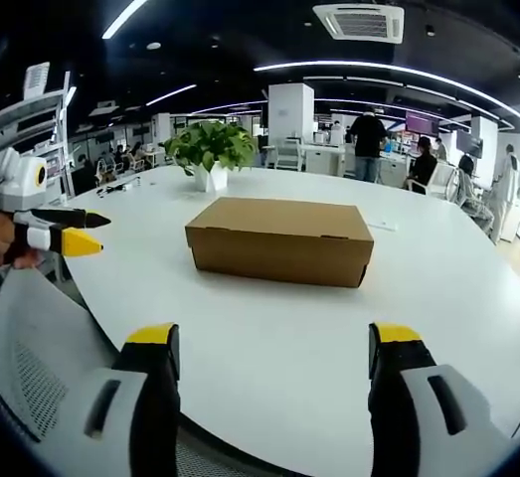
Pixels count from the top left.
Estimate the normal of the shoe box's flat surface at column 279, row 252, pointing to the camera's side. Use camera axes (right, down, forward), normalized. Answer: x=-0.24, y=0.50, z=-0.83
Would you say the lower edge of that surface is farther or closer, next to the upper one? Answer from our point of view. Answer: farther
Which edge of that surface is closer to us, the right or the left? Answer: the right edge
